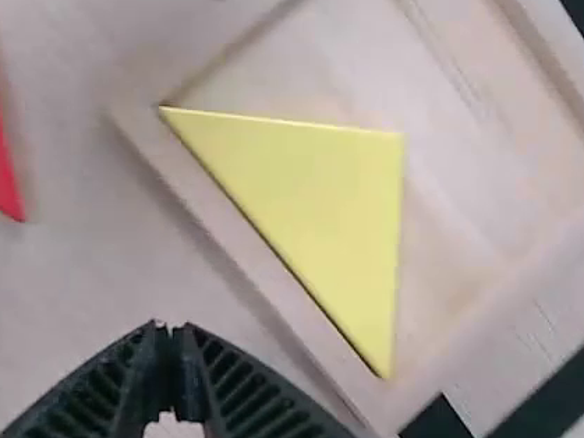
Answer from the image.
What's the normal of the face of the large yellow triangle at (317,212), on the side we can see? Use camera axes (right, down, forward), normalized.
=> (0.29, 0.00, -0.96)
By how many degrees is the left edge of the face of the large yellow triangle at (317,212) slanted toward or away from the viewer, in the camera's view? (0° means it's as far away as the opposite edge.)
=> toward by 19 deg
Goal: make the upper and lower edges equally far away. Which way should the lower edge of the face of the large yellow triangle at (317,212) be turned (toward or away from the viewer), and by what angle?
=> turn it away from the viewer by 1 deg
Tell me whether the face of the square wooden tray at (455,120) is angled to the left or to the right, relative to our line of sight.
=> right
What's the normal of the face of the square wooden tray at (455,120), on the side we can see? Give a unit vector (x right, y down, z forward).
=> (0.31, -0.01, -0.95)
